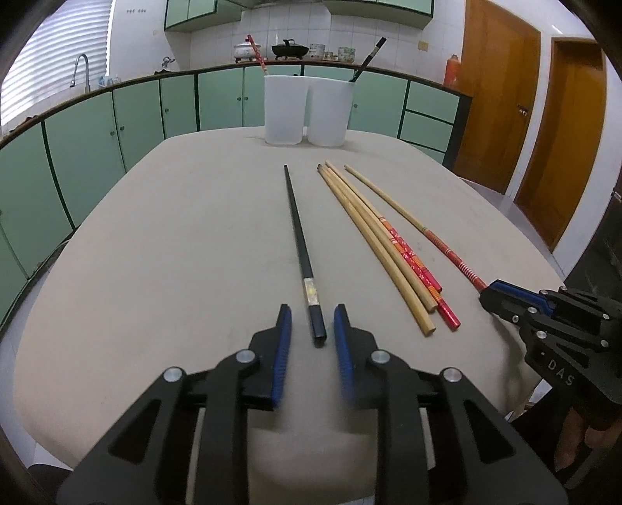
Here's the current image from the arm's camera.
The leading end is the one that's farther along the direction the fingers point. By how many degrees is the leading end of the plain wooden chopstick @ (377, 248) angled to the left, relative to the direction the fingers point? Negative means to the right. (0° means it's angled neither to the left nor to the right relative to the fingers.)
16
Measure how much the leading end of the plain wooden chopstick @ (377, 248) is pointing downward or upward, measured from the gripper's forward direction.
27° up.
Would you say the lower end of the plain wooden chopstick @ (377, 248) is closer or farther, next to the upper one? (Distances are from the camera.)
Closer.
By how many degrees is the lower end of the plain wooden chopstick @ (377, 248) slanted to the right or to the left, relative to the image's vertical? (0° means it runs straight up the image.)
34° right.
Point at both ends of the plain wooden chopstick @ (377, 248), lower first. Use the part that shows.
(431, 333) and (317, 166)
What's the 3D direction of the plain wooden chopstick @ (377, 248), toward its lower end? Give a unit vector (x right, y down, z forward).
[0.26, 0.65, -0.72]
